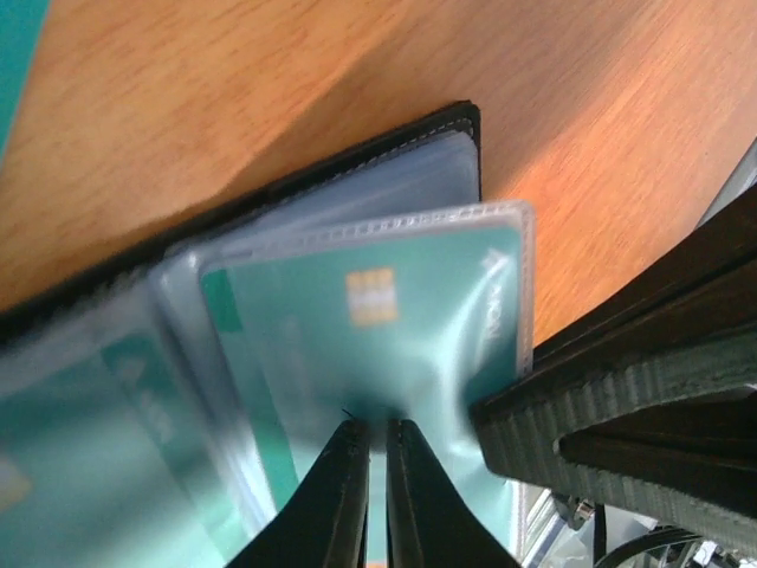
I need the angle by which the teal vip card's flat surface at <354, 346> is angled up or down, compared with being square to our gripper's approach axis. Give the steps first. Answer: Normal (right, down, forward): [0.16, 0.44, -0.88]
Fingers: [0.01, -0.44, 0.90]
Result: 0 degrees
